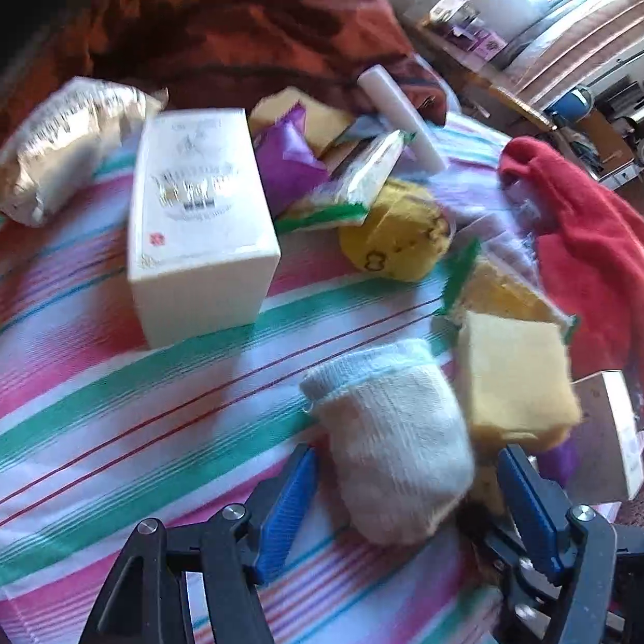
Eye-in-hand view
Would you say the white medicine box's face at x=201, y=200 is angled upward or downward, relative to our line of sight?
up

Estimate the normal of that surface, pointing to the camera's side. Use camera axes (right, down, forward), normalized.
[0.34, -0.42, -0.84]

